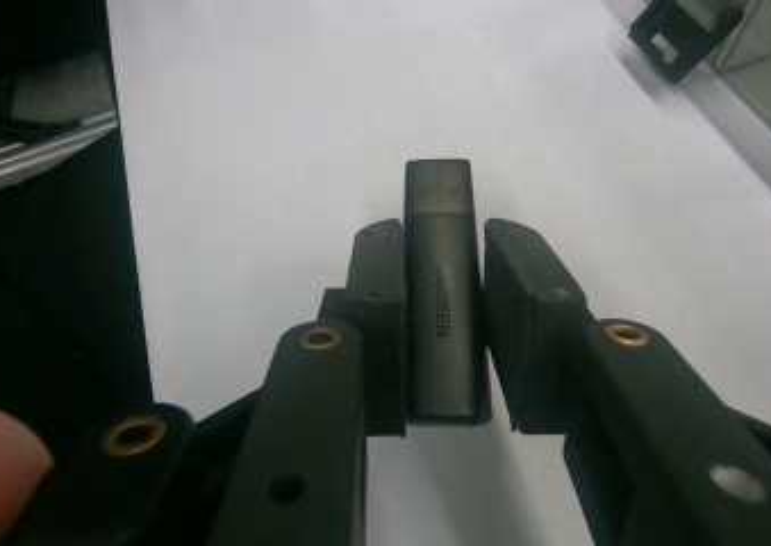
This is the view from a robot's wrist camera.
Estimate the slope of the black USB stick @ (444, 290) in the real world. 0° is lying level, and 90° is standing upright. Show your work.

Ends: upper (436, 158); lower (453, 424)
Axis, lower to upper (right, down, forward): [0.00, -0.87, 0.50]
Up: [-0.15, -0.45, -0.88]
Result: 3°

